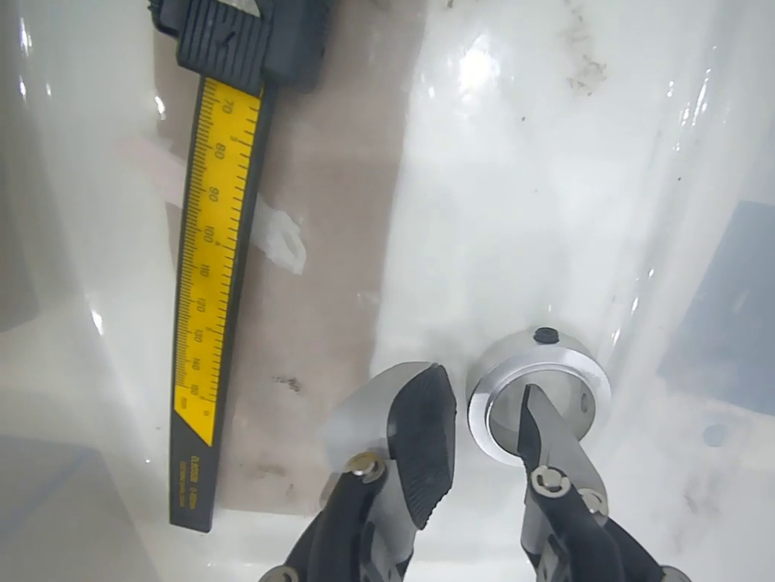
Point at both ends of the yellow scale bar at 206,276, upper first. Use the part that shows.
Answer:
231,86 and 192,446
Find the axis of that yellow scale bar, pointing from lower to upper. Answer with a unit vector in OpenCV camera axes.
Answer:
x=0.34, y=-0.89, z=-0.31
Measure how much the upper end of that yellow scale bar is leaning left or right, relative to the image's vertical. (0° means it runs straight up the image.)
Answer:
6 deg right
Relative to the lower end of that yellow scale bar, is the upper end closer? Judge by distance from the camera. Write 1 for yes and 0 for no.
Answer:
1
